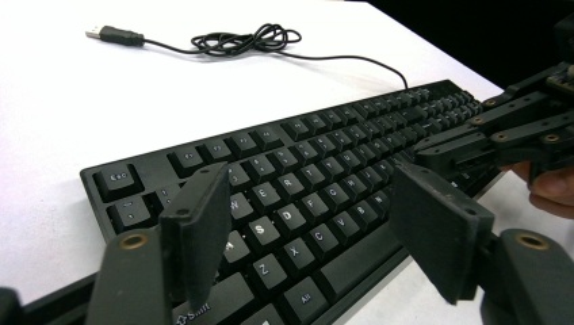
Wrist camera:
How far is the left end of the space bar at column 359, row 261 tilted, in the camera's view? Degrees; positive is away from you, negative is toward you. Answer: -40
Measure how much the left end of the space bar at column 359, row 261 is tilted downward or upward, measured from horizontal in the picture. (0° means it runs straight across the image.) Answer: 38 degrees down
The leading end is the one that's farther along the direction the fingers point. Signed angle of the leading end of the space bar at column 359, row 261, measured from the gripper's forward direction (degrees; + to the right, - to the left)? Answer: 49
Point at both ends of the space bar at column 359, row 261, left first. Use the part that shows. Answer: column 322, row 290 and column 395, row 233
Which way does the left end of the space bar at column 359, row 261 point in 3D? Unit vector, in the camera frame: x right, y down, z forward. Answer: x=-0.76, y=0.28, z=-0.59
